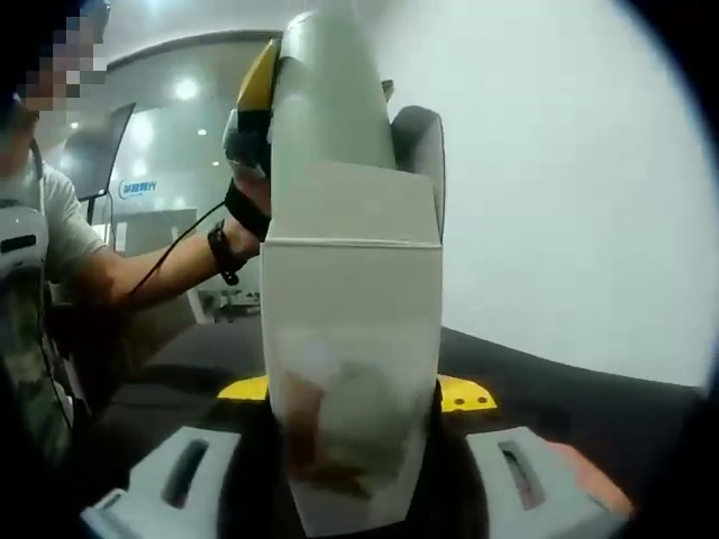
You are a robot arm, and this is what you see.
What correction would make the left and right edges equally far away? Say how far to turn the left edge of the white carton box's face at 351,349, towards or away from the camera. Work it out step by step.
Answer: Normal (right, down, forward): x=0.16, y=-0.01, z=-0.99
Result: turn it away from the camera by 8°
